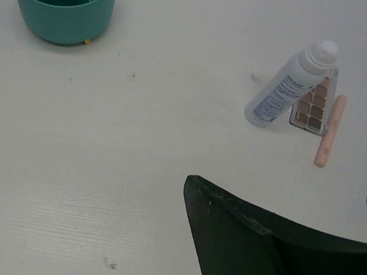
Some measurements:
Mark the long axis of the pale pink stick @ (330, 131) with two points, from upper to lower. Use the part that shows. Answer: (344, 95) and (318, 167)
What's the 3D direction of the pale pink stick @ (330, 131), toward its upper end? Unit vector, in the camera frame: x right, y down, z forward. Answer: [0.42, -0.78, 0.47]
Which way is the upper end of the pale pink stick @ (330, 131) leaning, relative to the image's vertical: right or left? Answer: Right
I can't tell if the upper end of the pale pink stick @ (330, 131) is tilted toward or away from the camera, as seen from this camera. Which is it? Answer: Away
